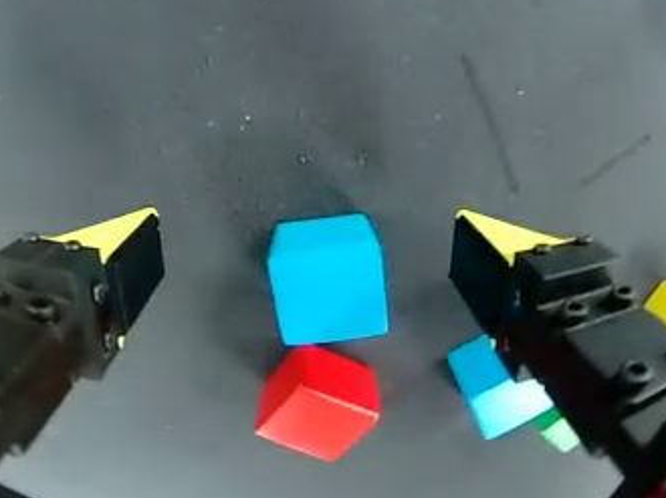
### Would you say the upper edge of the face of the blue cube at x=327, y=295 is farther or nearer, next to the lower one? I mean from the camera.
nearer

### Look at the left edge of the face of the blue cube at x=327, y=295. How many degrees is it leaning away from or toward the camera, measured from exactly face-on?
6 deg toward the camera

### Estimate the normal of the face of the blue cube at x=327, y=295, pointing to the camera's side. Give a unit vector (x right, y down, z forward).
(0.11, 0.34, -0.93)

